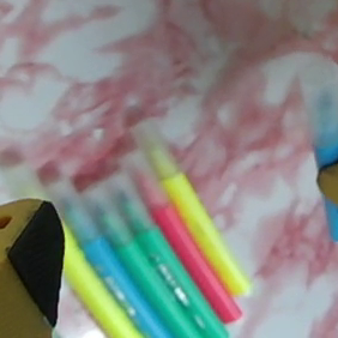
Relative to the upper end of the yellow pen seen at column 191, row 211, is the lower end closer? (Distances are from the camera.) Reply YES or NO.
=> NO
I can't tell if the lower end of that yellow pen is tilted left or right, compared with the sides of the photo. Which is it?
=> right
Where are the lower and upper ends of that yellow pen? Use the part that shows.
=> column 244, row 294 and column 141, row 123
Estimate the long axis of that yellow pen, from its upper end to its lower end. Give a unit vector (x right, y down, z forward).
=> x=0.46, y=0.84, z=0.27
